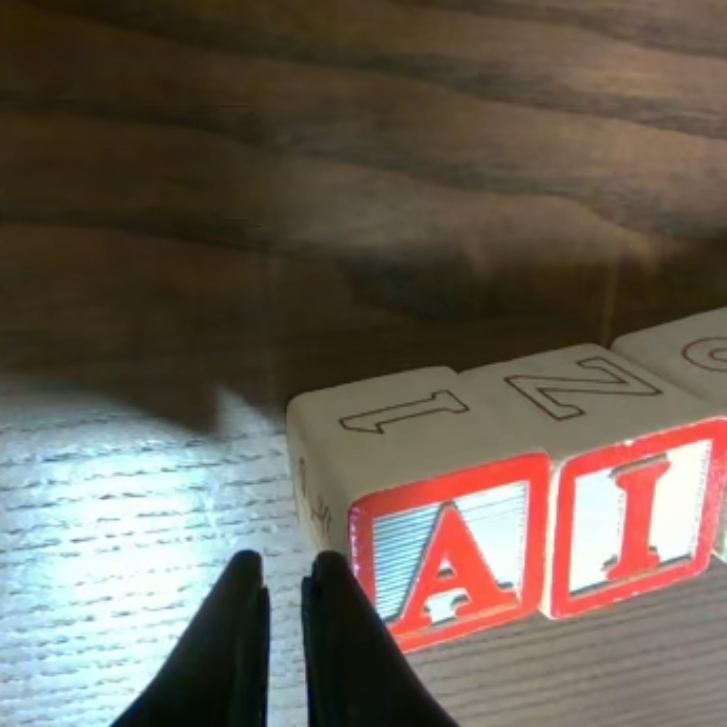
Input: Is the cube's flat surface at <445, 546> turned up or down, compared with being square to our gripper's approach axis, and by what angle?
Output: Up by 7°.
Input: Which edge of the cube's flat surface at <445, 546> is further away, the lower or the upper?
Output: Lower.
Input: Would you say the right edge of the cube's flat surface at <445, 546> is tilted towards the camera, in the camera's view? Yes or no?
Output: No.
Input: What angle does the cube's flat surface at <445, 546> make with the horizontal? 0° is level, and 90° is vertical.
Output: 3°.
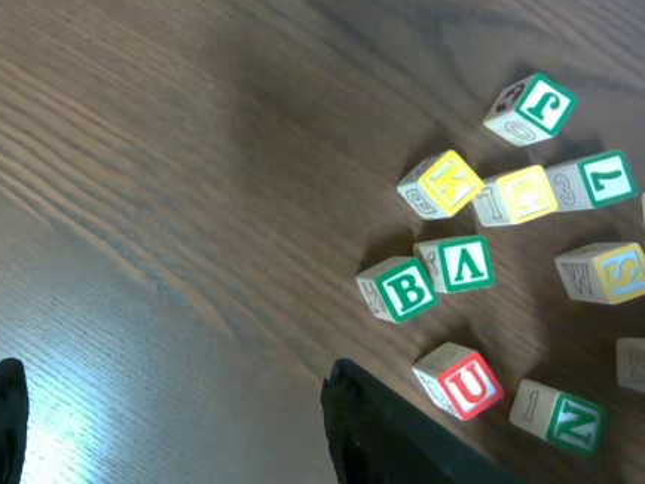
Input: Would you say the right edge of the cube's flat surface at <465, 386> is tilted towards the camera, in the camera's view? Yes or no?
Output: No.
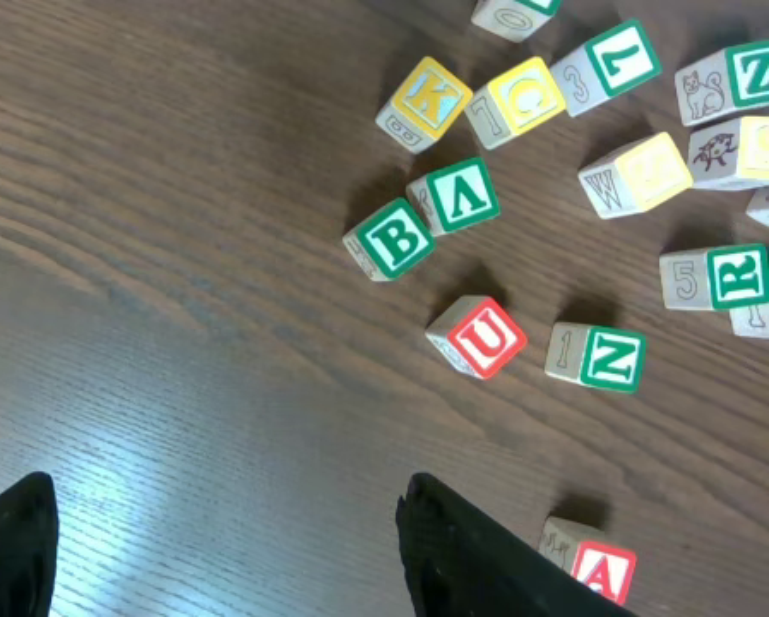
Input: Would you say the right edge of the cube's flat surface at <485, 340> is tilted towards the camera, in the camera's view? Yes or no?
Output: No.
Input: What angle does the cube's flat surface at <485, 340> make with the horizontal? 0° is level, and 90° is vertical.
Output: 2°.
